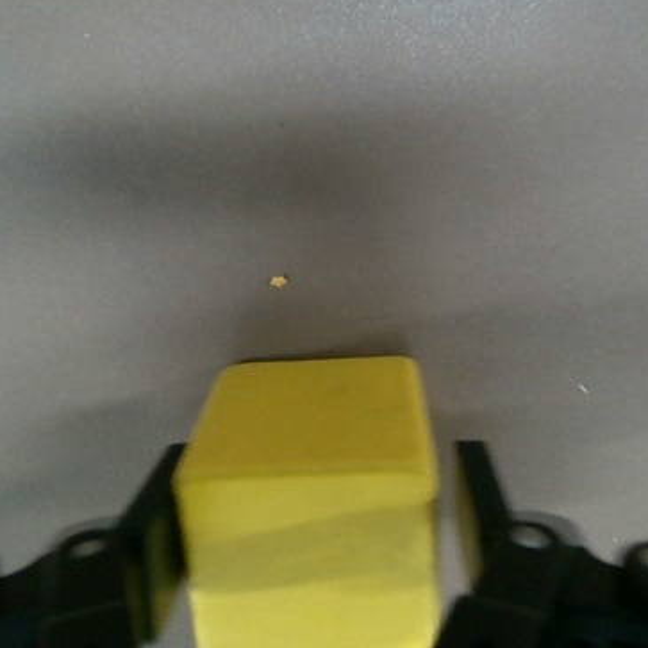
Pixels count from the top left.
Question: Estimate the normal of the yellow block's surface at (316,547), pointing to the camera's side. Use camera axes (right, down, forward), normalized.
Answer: (-0.06, 0.34, -0.94)

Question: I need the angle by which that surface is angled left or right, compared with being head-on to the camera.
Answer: Left by 4 degrees

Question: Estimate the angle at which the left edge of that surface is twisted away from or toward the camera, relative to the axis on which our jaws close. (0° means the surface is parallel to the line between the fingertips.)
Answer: 0 degrees

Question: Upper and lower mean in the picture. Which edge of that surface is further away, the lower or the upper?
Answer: Lower

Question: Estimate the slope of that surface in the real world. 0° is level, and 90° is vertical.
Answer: 2 degrees

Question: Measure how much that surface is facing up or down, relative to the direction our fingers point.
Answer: Down by 5 degrees

